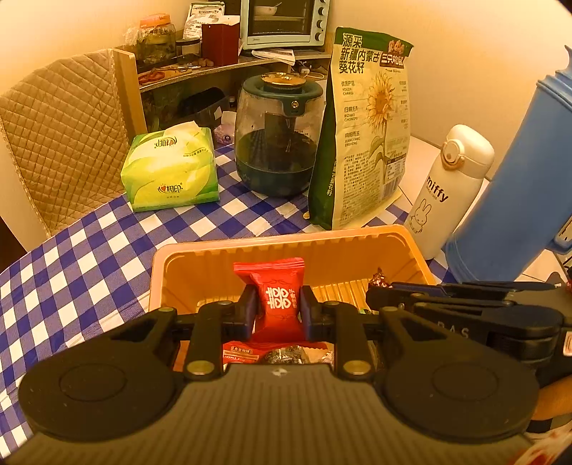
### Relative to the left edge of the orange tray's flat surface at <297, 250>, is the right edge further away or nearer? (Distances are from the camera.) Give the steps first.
Normal (right, down, forward): x=0.20, y=0.55, z=-0.81
Result: Further away.

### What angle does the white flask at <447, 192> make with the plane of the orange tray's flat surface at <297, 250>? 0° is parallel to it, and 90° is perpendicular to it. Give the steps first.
Ends: lower <412, 252>; upper <476, 130>
Axis, upper to lower (right, down, forward): x=-0.07, y=0.67, z=0.74
Other normal: x=0.20, y=0.55, z=-0.81
Result: 15 degrees.

